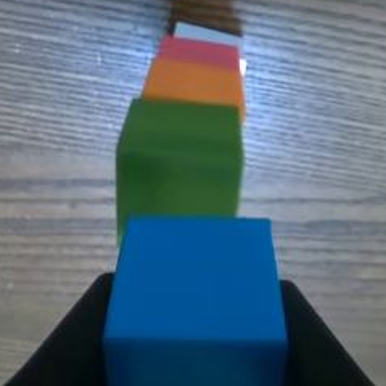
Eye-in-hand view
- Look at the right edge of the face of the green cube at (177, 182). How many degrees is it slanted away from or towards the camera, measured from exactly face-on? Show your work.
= Normal (right, down, forward): (-0.05, 0.52, -0.85)
Result: Towards the camera by 5 degrees
